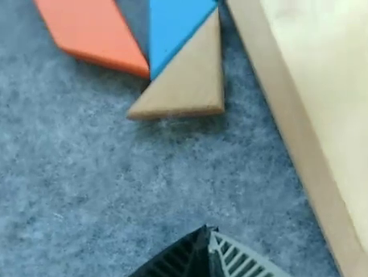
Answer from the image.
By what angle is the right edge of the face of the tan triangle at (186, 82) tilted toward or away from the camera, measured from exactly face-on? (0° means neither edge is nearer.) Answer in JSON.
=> {"direction": "toward", "degrees": 15}
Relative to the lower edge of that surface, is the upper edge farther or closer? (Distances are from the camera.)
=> Farther
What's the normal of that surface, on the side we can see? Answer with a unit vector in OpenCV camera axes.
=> x=-0.25, y=-0.25, z=-0.93
